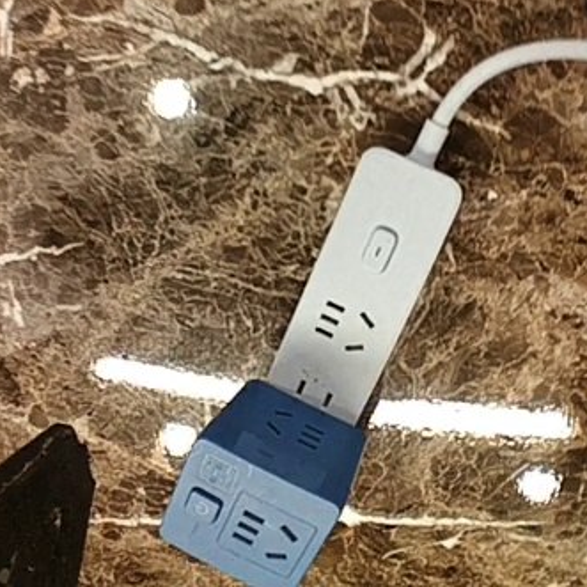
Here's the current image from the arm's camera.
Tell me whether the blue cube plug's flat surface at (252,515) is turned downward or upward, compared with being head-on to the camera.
Downward
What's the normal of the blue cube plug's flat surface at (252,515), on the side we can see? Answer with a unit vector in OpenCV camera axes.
(-0.26, 0.23, -0.94)
